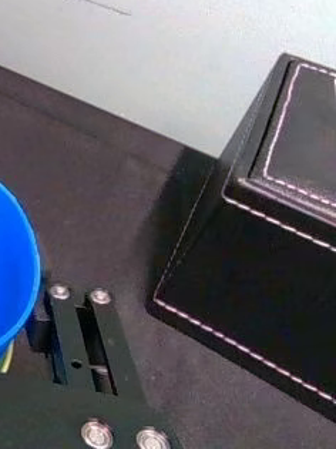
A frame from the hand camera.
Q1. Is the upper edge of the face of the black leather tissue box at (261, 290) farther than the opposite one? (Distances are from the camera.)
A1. no

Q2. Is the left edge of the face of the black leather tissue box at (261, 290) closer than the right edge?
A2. no

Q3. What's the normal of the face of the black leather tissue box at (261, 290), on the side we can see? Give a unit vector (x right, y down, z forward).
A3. x=-0.30, y=0.60, z=-0.74

